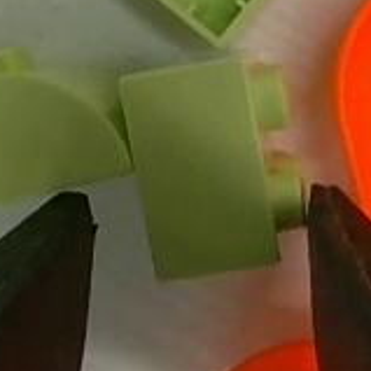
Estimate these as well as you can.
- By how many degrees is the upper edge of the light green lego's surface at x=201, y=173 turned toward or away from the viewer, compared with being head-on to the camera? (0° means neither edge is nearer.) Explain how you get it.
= Normal (right, down, forward): x=-0.18, y=0.23, z=-0.96
Result: Toward by 13 degrees
